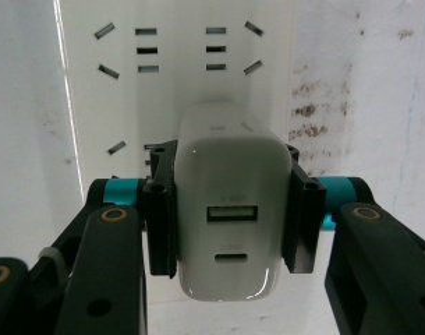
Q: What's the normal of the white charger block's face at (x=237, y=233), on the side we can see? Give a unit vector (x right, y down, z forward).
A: [0.12, 0.31, -0.94]
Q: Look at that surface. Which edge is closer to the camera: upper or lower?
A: The upper edge.
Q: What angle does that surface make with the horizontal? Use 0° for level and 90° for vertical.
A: 4 degrees.
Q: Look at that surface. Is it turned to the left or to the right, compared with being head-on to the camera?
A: Right.
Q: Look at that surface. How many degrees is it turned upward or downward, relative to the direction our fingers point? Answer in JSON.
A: {"direction": "none", "degrees": 0}
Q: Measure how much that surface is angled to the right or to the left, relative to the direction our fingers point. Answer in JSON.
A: {"direction": "right", "degrees": 3}
